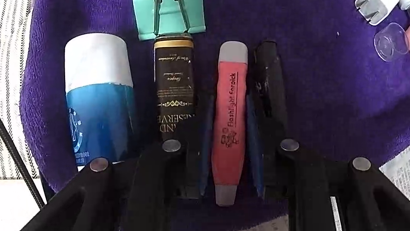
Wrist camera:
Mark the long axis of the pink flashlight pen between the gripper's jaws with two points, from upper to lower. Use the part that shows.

<235, 41> and <223, 205>

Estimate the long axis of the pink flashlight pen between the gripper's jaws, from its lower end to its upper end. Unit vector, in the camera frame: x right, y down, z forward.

x=0.10, y=-0.98, z=0.15

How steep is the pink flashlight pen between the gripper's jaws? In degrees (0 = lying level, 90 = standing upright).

1 degree

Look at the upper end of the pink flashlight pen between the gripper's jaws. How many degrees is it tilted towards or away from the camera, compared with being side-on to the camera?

8 degrees away

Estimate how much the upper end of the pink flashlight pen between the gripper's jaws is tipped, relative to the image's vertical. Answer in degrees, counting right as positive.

4

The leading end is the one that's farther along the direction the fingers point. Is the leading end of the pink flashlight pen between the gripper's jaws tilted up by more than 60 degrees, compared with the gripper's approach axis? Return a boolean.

false

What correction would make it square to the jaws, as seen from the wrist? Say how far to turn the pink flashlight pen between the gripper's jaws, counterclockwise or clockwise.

turn it 6 degrees counterclockwise

